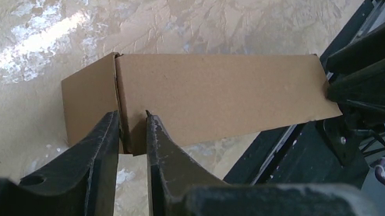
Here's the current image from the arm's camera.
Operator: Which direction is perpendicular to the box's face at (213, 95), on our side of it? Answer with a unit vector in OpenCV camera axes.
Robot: x=0.60, y=-0.16, z=-0.79
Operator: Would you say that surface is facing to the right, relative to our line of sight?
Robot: yes
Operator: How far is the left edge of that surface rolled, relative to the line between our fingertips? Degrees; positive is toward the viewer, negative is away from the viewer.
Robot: 28
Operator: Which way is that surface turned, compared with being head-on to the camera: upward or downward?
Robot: up
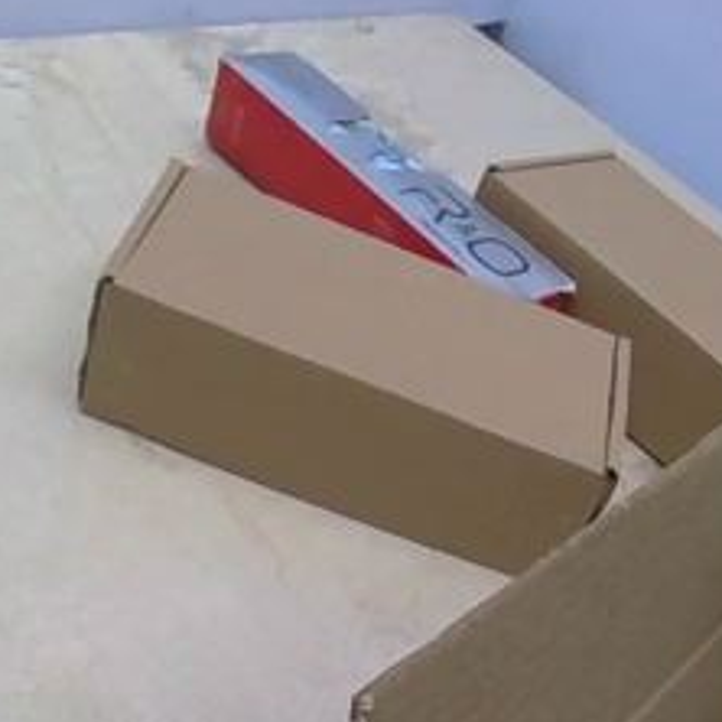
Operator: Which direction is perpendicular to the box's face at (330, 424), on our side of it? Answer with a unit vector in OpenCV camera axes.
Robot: x=-0.16, y=0.42, z=-0.89
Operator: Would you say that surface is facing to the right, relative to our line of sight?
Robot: no
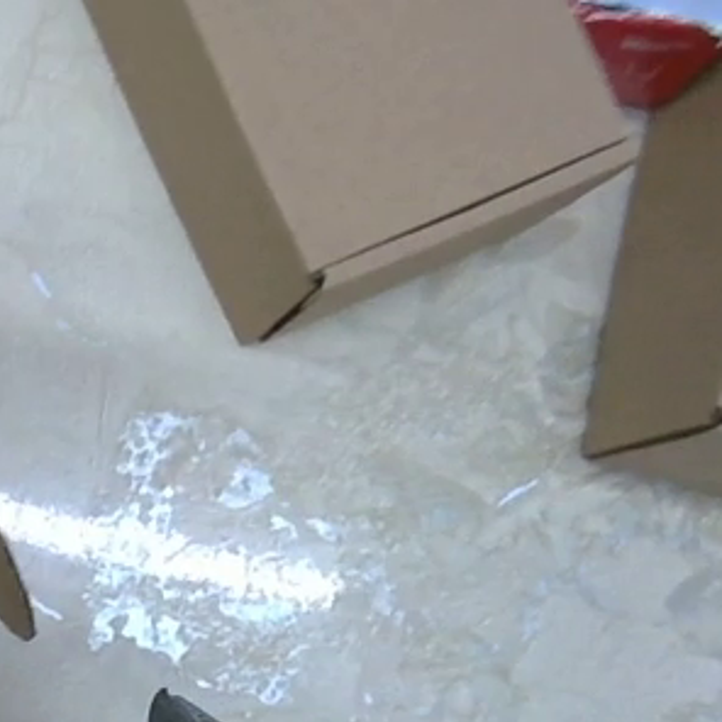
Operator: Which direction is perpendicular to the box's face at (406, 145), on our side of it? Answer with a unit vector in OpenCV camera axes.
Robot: x=0.36, y=-0.24, z=-0.90
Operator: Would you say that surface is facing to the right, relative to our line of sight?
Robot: yes
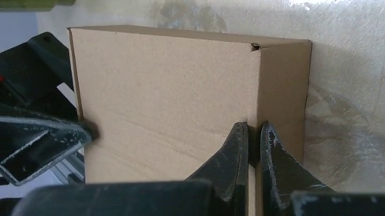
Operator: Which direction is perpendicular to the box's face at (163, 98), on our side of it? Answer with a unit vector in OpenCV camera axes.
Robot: x=-0.75, y=0.22, z=-0.62
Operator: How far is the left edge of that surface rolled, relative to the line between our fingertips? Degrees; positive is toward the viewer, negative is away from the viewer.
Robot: -37
